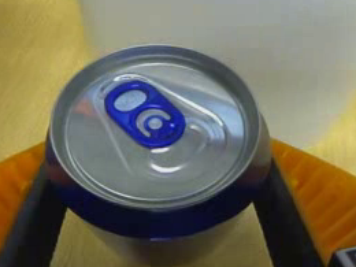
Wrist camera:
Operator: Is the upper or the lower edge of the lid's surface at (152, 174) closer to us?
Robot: the lower edge
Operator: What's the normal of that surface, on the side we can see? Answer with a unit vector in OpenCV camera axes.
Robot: [0.04, -0.29, -0.96]
